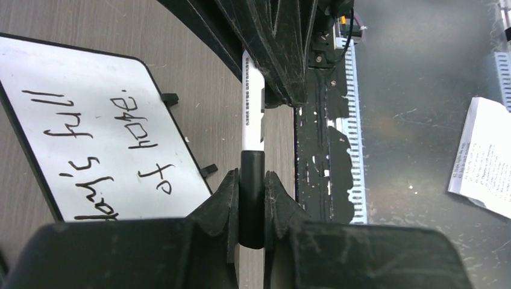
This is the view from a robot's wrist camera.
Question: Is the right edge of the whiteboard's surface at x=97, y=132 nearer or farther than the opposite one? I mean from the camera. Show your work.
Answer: Normal (right, down, forward): x=0.76, y=-0.47, z=-0.45
Result: farther

